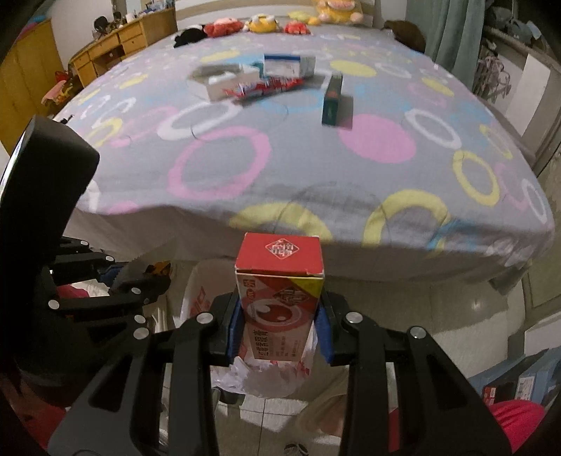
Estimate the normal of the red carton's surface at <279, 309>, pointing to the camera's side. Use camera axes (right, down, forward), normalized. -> (-0.07, 0.54, -0.84)
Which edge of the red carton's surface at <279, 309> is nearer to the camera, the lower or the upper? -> Upper
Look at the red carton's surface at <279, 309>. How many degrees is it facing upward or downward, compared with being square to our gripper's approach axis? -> Down by 17 degrees
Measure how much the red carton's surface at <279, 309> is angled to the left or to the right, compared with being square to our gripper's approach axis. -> Left by 4 degrees
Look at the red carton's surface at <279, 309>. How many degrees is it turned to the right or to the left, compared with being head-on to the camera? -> Left by 7 degrees
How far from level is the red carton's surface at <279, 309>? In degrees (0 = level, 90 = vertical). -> 63 degrees
